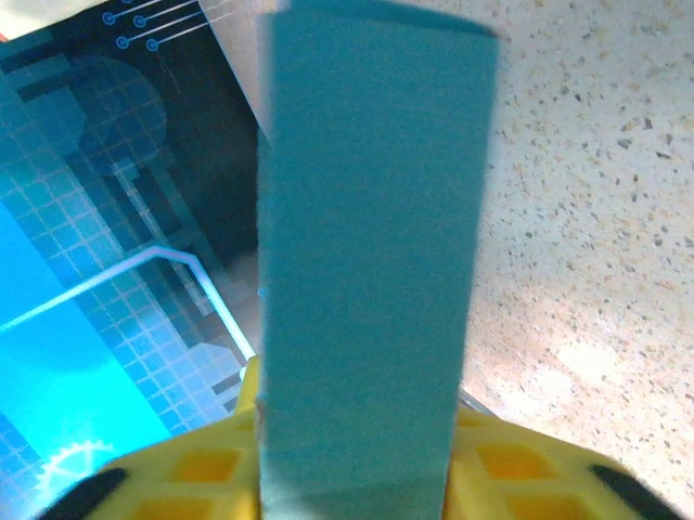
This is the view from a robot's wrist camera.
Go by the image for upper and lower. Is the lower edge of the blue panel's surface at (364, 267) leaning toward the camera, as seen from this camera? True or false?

false

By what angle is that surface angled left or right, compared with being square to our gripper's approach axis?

right by 12°

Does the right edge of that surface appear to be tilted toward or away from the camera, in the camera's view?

away from the camera

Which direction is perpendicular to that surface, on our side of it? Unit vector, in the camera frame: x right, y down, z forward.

(0.20, 0.24, -0.95)

